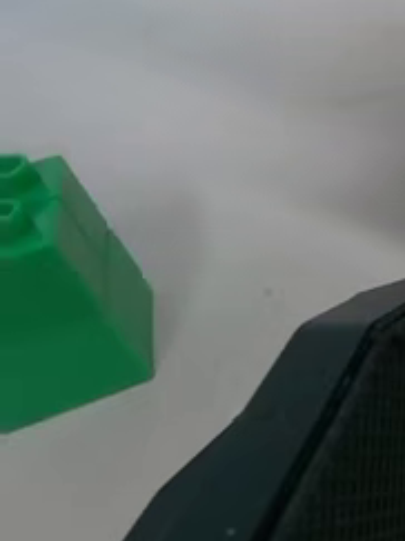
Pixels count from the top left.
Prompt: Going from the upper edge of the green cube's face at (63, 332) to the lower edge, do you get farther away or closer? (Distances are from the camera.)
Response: farther away

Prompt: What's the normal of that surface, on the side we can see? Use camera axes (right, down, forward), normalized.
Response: x=0.06, y=0.63, z=-0.77

